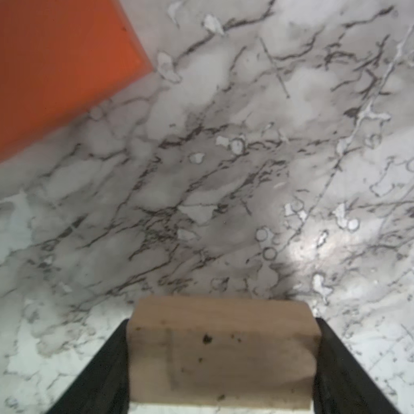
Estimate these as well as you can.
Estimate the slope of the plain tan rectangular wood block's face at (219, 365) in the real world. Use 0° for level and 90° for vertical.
2°

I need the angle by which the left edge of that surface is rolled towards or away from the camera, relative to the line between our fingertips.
0°

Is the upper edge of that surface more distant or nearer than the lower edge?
nearer

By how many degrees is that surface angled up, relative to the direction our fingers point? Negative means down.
13

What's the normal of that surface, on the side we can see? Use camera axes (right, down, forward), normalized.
[-0.03, 0.32, -0.95]

